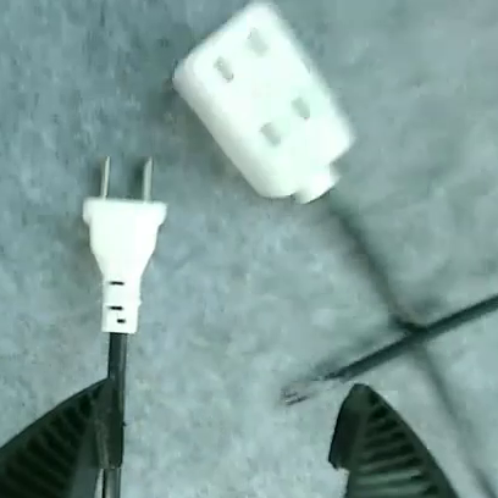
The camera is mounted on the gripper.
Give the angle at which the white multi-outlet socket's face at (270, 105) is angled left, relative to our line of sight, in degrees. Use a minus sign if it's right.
-18

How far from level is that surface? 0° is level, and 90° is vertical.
2°.

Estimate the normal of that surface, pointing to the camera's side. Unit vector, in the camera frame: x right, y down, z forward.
(0.28, 0.11, -0.95)

